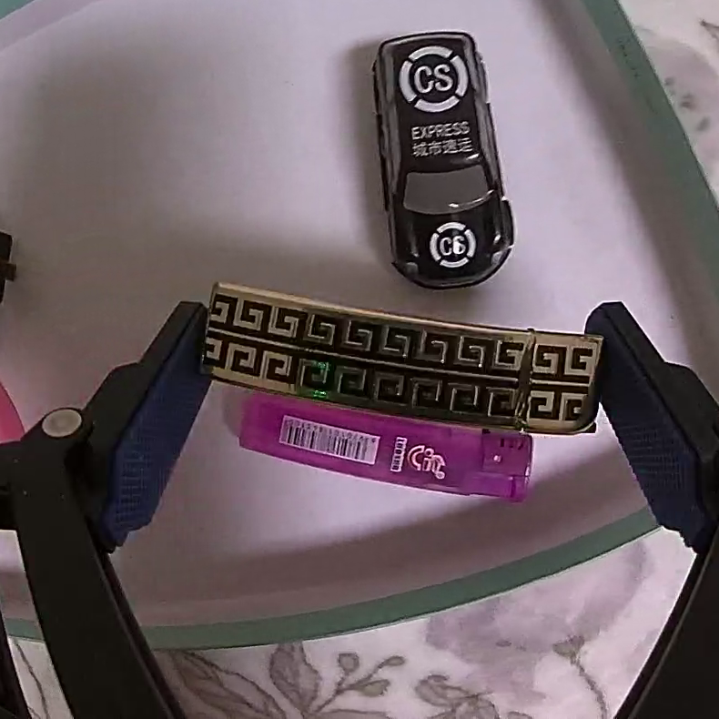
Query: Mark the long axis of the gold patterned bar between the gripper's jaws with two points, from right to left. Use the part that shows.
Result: [599, 393] and [204, 327]
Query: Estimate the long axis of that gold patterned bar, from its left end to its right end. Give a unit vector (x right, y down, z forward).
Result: x=0.98, y=0.18, z=-0.09
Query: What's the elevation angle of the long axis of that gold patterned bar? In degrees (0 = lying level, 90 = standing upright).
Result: 1 degree.
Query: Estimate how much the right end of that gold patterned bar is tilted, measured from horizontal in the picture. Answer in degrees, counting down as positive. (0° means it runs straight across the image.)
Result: 9
